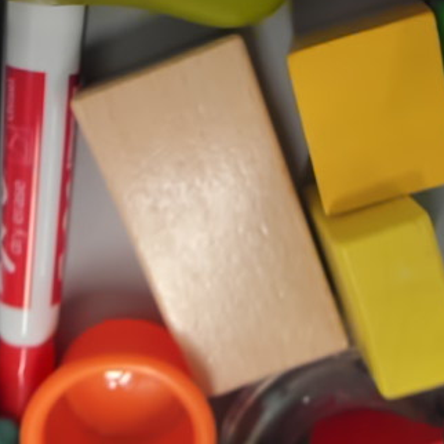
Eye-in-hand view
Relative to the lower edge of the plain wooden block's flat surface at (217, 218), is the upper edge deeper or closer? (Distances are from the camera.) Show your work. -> Normal (right, down, forward): (0.02, 0.31, -0.95)
Result: Closer
